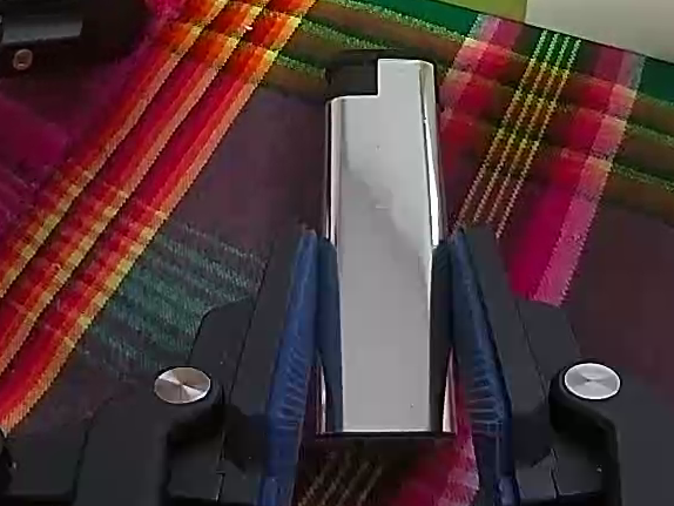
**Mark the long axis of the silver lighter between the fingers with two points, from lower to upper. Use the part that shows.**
[383, 437] and [380, 53]

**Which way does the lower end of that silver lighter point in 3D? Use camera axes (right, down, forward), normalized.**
(-0.02, 0.93, -0.37)

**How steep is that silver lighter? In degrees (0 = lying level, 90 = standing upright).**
2°

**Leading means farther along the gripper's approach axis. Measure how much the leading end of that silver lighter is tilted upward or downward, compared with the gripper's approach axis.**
39° upward

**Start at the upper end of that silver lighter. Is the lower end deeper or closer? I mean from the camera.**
closer

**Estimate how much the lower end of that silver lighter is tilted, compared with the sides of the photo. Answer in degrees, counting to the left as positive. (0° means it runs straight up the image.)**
0

